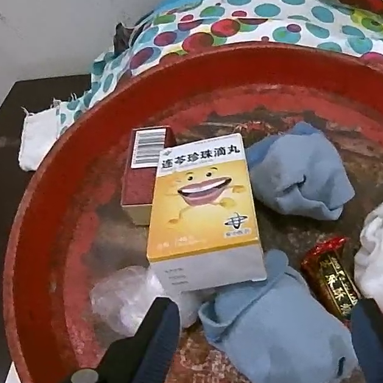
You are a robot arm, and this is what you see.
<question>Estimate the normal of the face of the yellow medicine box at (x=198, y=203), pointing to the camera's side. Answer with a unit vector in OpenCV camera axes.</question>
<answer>(-0.27, -0.73, -0.63)</answer>
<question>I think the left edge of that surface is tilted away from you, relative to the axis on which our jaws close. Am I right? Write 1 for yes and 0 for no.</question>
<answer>1</answer>
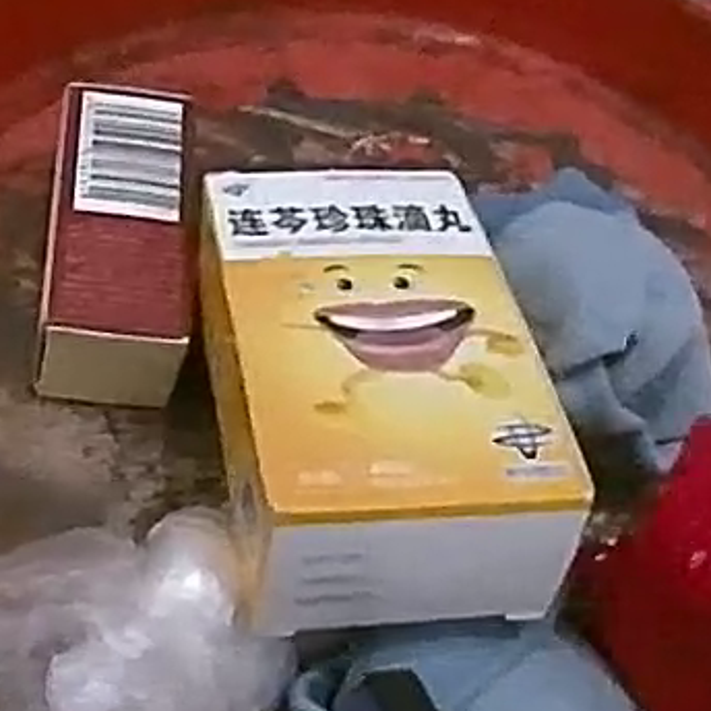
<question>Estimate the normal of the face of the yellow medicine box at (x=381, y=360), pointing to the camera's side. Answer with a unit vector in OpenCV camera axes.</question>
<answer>(0.14, -0.74, -0.66)</answer>
